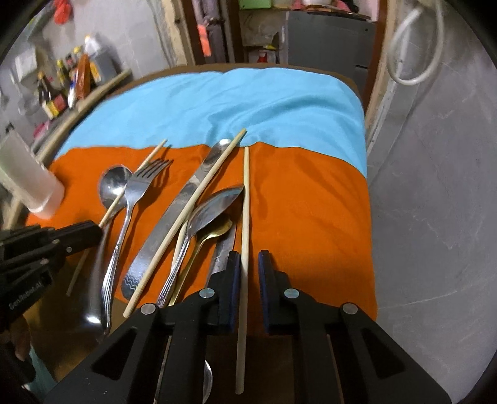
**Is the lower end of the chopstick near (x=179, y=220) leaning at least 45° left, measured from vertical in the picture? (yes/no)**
no

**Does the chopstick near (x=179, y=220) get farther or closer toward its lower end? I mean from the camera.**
closer

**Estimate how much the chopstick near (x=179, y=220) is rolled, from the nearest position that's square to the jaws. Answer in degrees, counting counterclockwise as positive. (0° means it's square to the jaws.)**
-33

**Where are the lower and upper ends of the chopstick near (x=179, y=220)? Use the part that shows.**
(x=125, y=317) and (x=245, y=129)

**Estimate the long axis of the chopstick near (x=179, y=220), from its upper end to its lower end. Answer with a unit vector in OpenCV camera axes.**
(-0.43, 0.78, -0.45)

